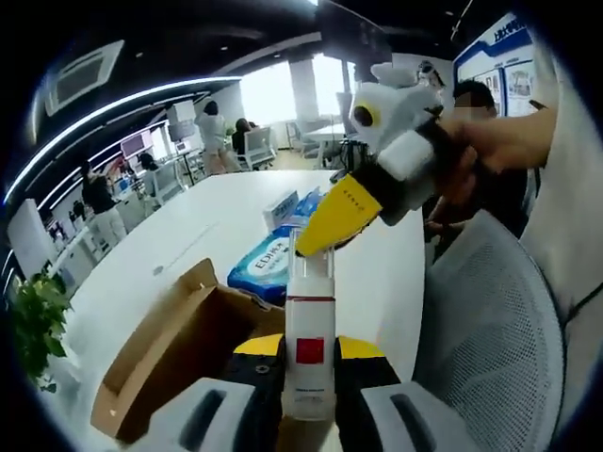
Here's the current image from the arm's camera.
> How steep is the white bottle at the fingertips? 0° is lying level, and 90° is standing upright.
26 deg
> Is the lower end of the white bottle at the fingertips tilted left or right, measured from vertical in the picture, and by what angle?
left by 2 deg
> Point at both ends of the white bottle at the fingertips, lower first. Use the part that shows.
306,420 and 313,229
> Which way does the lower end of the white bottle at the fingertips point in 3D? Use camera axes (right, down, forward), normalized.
[-0.06, 0.87, -0.50]
